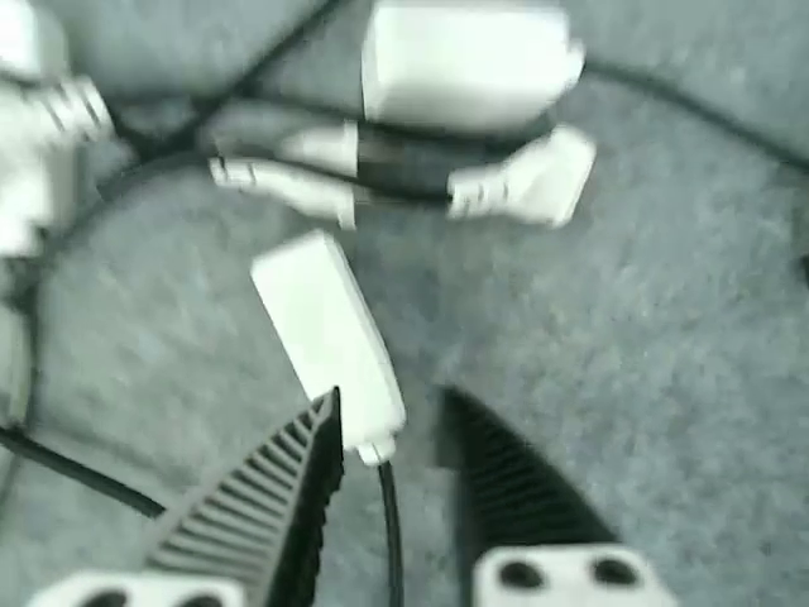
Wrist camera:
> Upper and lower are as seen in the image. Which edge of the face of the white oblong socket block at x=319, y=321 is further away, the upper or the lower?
The lower edge.
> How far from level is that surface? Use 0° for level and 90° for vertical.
3°.
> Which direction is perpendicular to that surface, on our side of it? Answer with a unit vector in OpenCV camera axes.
[0.13, 0.13, -0.98]
